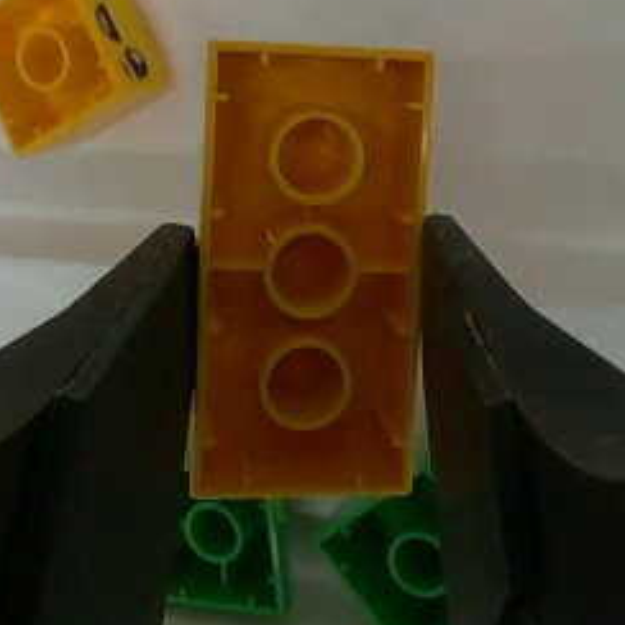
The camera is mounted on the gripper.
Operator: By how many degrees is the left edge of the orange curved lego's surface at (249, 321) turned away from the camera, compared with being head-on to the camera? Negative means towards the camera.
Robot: -5
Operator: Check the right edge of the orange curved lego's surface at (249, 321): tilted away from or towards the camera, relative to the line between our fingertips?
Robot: Away
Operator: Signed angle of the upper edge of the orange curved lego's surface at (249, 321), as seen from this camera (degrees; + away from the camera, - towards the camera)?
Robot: -8
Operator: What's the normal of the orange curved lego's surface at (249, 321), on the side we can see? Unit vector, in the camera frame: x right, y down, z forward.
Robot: [0.14, 0.12, -0.98]
